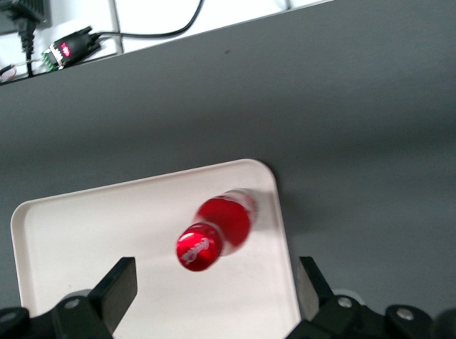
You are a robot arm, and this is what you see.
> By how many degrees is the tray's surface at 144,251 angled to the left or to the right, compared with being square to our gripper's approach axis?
To the left by 8°
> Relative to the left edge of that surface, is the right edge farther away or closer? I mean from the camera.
Closer
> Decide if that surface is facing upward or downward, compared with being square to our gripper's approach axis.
Upward
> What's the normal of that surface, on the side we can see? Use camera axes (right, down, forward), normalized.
(-0.15, -0.01, -0.99)
